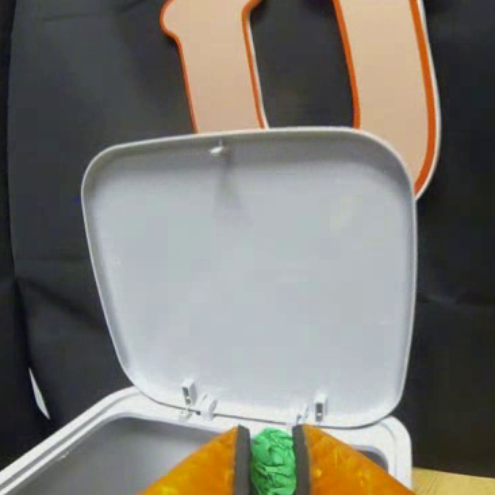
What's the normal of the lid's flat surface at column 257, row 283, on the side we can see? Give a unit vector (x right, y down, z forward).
x=-0.29, y=0.29, z=-0.91

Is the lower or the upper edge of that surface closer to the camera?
upper

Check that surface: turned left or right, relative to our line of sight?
left

